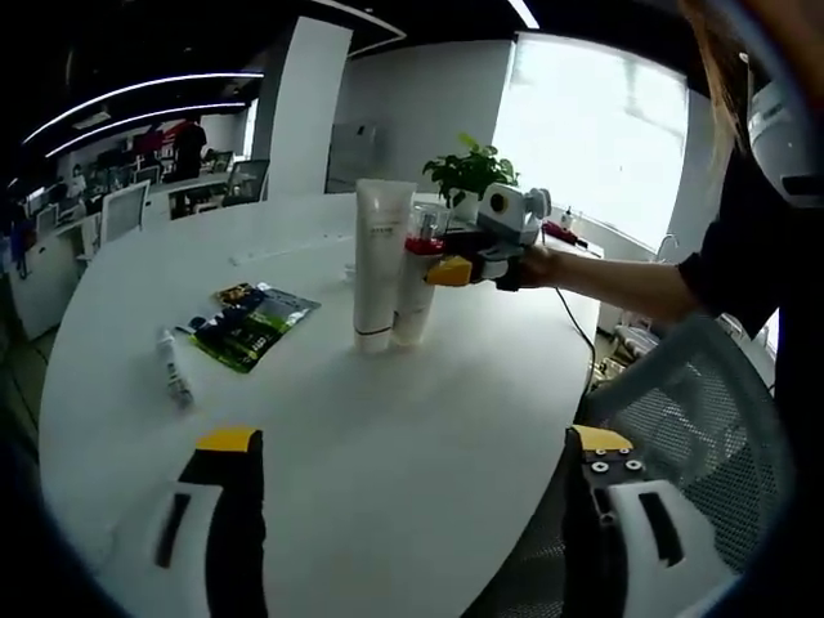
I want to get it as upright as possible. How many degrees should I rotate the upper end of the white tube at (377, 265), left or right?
turn it right by 2 degrees
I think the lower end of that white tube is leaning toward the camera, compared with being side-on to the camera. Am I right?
no
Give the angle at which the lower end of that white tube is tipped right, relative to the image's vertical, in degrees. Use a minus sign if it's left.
-5
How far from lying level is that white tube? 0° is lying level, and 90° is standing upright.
88 degrees
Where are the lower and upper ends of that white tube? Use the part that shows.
(371, 351) and (386, 180)
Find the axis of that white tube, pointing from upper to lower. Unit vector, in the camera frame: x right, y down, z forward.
(-0.13, 0.86, 0.50)
